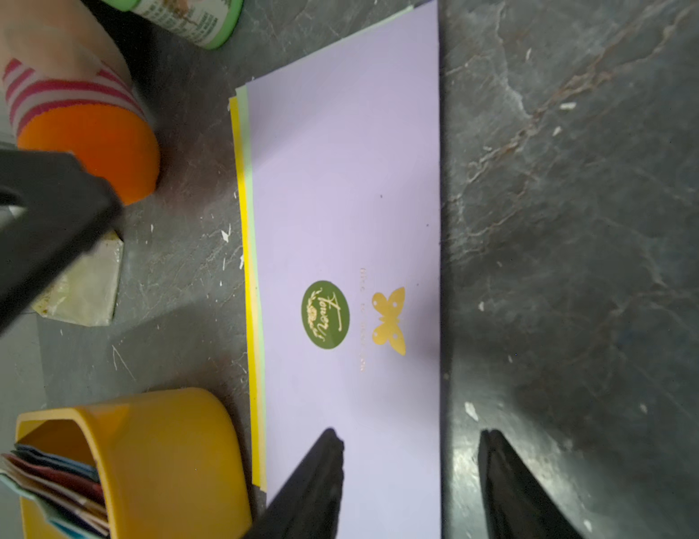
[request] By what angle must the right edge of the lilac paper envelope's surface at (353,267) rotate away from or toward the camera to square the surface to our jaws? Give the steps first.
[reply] Normal (right, down, forward): [-0.68, 0.04, -0.74]
Line between the fingertips: [0.97, 0.01, -0.22]
Result: turn it 30 degrees away from the camera
